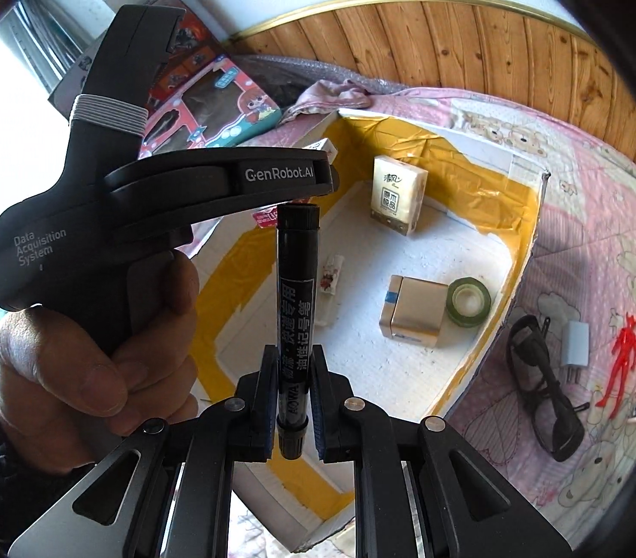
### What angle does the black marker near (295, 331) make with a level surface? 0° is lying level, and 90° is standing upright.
43 degrees

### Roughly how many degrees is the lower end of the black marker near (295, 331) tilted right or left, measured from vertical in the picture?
Left by 2 degrees

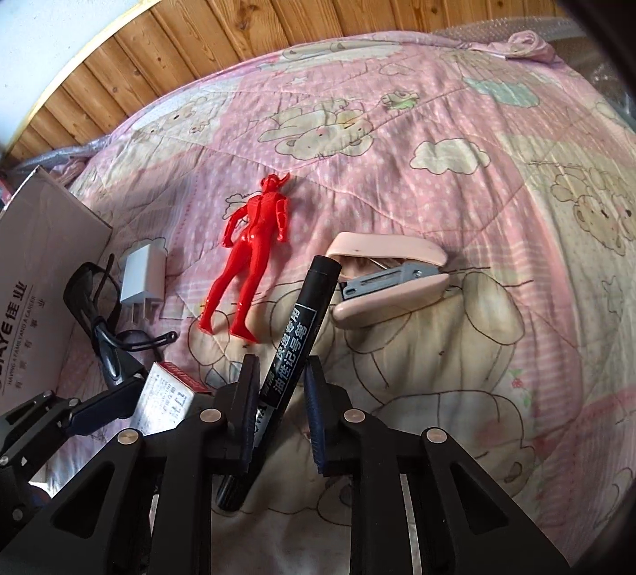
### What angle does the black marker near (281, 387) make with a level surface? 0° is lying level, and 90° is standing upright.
13 degrees

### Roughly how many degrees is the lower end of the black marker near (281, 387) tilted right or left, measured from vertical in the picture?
Left by 20 degrees

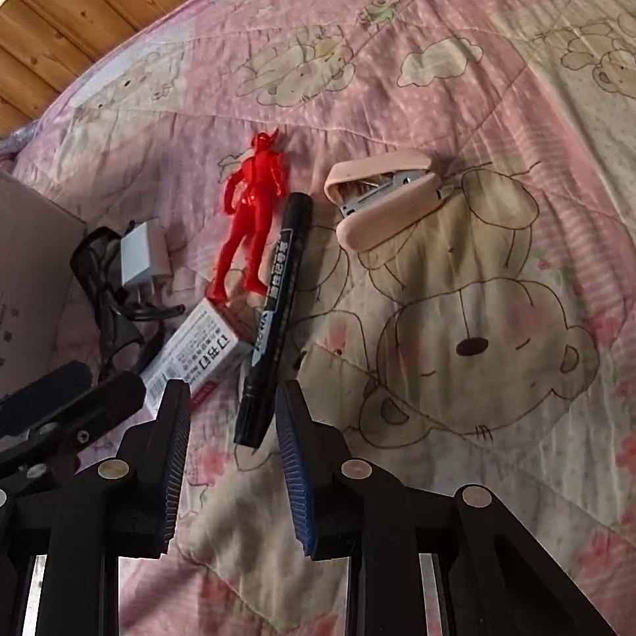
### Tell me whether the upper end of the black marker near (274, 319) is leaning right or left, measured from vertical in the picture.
Right

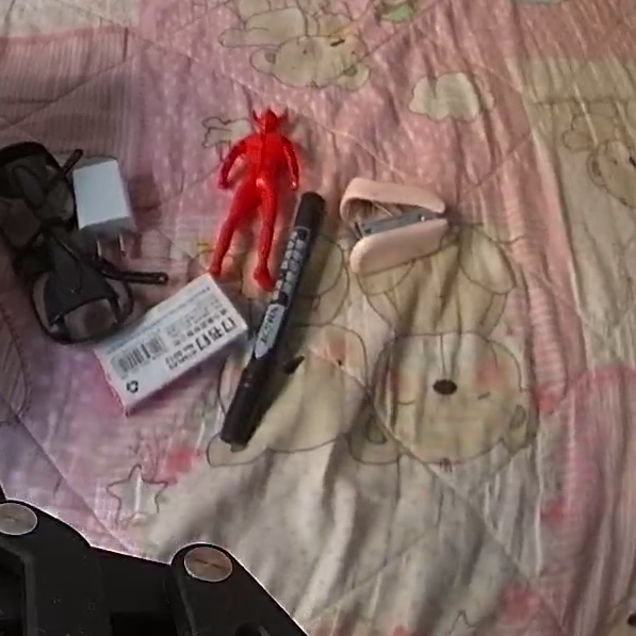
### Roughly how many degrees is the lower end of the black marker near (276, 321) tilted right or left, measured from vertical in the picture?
Left by 18 degrees

